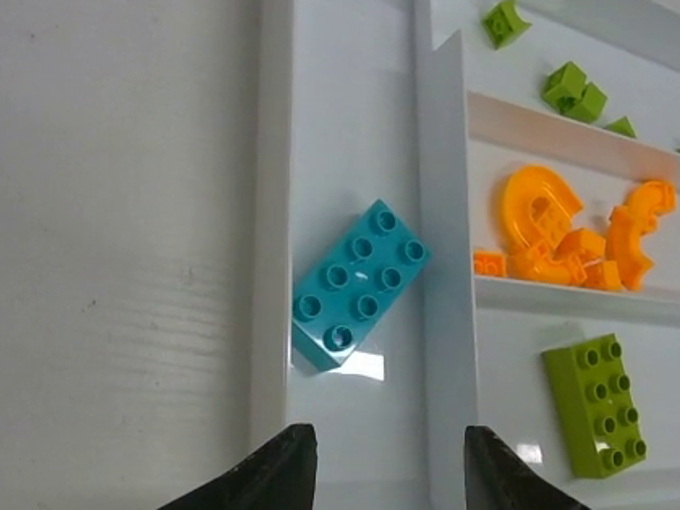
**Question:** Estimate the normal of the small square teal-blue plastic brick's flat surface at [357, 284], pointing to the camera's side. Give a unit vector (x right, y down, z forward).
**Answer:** [0.38, -0.26, -0.89]

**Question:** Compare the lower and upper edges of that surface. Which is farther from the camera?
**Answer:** Upper.

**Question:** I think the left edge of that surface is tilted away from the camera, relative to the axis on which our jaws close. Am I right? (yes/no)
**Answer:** No.

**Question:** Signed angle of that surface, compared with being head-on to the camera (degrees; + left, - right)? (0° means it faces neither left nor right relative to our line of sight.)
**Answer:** -25

